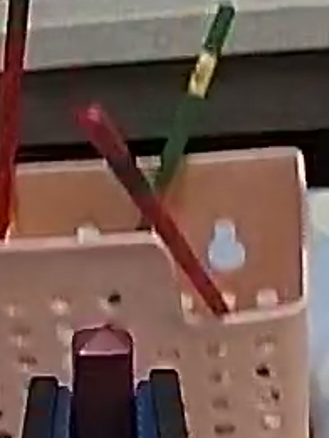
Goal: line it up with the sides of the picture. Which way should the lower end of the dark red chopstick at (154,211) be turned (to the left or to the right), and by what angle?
turn it 34° left
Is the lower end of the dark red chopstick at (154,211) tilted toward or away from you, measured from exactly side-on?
away
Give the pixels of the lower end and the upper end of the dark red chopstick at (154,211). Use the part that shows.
(224,315) and (84,107)
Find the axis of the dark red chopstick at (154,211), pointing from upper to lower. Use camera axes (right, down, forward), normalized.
(0.36, 0.53, 0.77)
